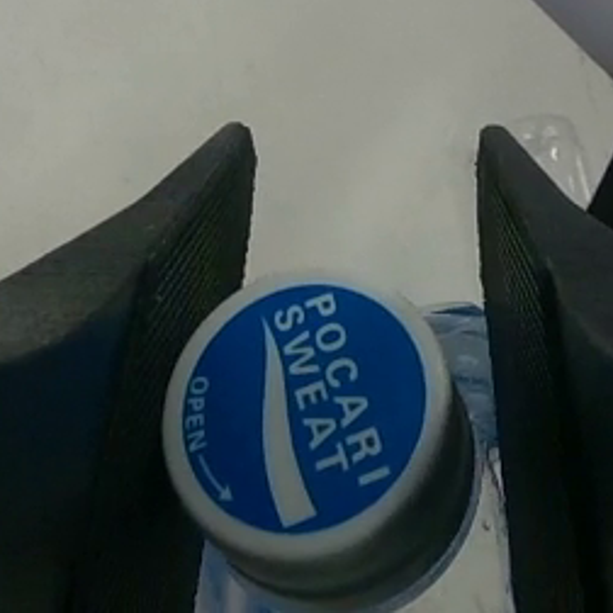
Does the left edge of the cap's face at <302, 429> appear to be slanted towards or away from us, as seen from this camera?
Away.
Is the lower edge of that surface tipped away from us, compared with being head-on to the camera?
No.
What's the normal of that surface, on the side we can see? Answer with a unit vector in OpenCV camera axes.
[-0.14, -0.38, -0.91]
